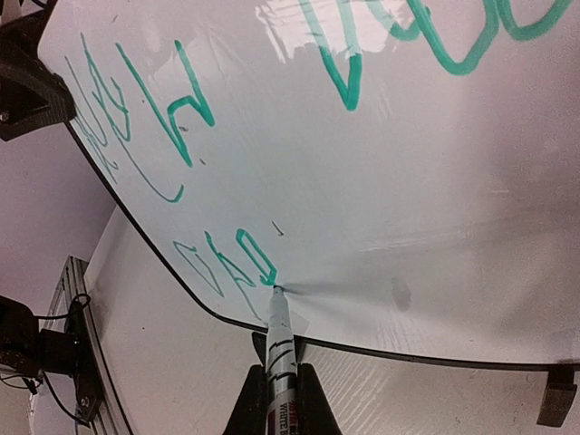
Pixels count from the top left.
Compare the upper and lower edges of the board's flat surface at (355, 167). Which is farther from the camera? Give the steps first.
Normal (right, down, forward): (-0.43, 0.64, -0.63)
Result: lower
